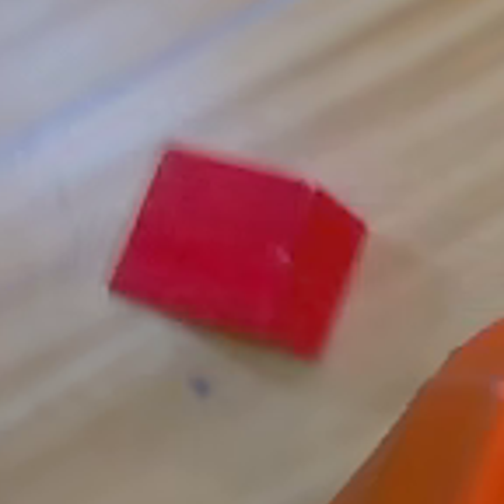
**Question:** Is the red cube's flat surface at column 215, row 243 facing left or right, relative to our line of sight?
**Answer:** left

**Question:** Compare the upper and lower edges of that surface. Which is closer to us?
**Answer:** lower

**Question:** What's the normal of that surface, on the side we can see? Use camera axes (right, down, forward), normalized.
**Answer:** [-0.38, -0.25, -0.89]

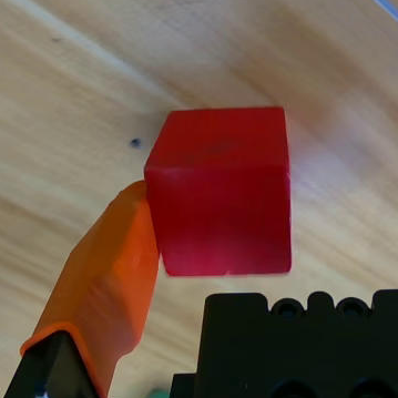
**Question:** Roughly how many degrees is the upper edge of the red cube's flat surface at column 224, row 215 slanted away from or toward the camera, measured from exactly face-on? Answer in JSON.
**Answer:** {"direction": "toward", "degrees": 35}

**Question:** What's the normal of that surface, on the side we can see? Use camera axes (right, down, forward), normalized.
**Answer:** [-0.15, 0.54, -0.83]

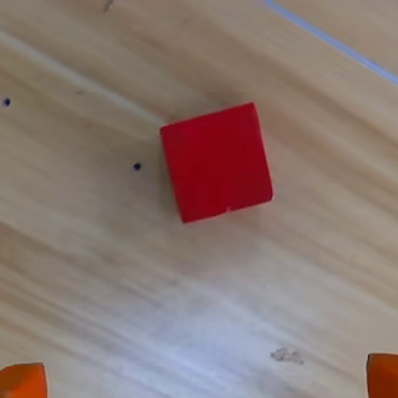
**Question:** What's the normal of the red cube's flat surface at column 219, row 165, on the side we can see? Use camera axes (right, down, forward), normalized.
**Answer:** [0.05, 0.02, -1.00]

